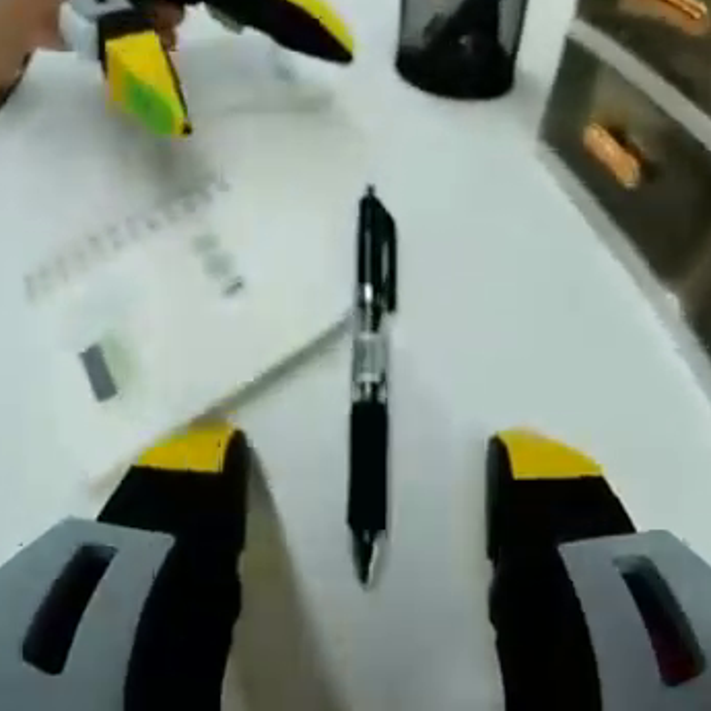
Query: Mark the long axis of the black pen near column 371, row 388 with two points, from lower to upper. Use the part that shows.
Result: column 363, row 584 and column 378, row 188
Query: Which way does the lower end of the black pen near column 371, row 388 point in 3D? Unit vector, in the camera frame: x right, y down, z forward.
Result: (-0.05, 0.90, -0.43)
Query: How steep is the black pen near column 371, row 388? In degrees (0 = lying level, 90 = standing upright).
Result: 1 degree
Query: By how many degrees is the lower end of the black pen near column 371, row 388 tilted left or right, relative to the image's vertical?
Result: left by 2 degrees
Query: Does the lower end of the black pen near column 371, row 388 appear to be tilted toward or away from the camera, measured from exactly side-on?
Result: toward
